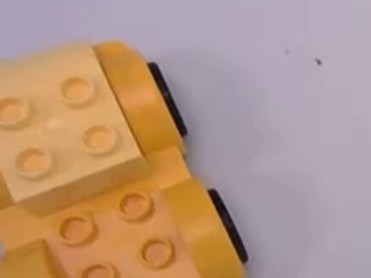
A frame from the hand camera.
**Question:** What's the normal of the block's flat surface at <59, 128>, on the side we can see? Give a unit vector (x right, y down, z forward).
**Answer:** [-0.10, -0.31, -0.95]

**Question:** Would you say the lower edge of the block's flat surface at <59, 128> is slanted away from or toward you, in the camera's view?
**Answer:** Toward

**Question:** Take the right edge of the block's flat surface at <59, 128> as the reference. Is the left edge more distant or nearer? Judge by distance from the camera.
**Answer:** More distant

